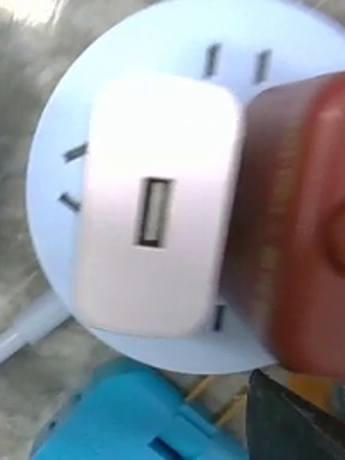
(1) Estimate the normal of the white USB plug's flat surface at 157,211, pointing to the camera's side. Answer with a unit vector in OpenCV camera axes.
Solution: (0.12, 0.14, -0.98)
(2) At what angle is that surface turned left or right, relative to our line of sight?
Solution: right by 5°
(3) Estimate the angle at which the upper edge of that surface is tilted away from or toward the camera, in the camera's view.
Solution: toward the camera by 7°
